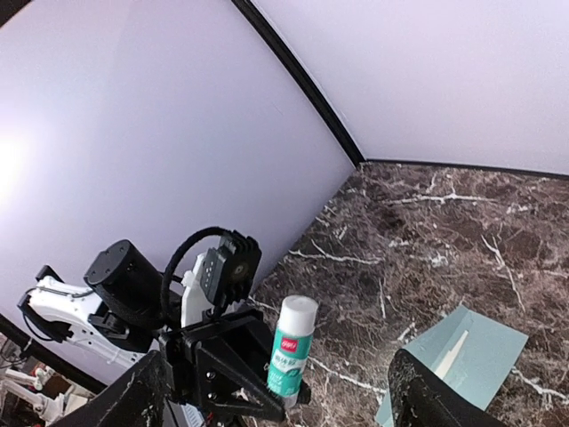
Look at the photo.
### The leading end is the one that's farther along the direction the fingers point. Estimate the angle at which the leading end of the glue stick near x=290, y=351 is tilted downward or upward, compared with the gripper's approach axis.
73 deg up

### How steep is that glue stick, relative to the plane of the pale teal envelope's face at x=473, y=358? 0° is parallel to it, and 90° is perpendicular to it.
41 deg

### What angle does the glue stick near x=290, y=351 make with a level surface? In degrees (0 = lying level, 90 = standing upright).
40 deg

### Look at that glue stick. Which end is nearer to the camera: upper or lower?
upper

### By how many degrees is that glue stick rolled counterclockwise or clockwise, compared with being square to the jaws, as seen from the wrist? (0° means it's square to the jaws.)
9 deg CW

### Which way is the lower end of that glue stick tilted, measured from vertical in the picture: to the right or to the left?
left

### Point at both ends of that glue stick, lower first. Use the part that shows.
x=279, y=407 and x=301, y=295

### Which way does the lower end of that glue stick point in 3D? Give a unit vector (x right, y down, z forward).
[-0.14, 0.98, 0.14]

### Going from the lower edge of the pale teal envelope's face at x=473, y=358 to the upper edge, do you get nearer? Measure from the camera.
no

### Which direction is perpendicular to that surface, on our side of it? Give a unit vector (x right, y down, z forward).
[-0.57, -0.68, -0.46]

